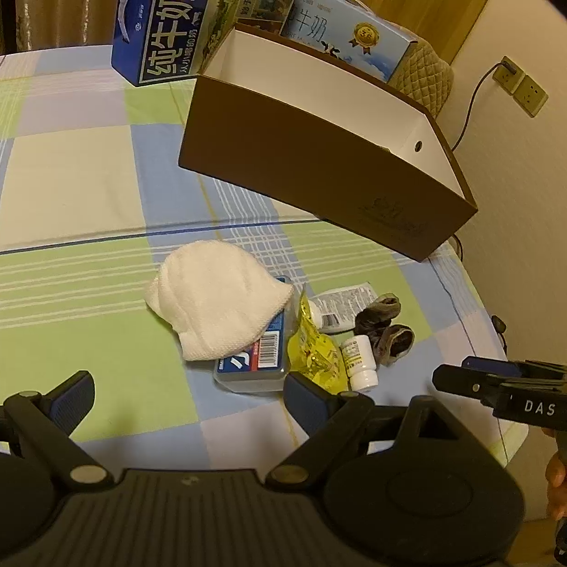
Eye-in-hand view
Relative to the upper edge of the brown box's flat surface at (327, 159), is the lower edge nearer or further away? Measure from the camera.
further away
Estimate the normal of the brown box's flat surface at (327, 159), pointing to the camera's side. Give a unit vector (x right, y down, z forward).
[-0.11, 0.83, -0.55]
